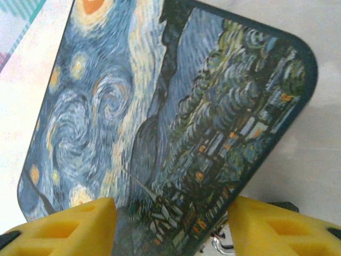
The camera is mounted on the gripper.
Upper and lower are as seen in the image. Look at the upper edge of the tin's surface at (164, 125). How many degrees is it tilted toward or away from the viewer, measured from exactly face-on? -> Toward by 2°.
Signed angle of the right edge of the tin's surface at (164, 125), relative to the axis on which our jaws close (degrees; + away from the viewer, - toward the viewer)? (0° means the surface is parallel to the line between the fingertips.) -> -31
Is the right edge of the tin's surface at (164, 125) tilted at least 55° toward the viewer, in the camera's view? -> No.
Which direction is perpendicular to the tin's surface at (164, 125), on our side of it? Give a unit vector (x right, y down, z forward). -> (-0.52, 0.03, -0.85)
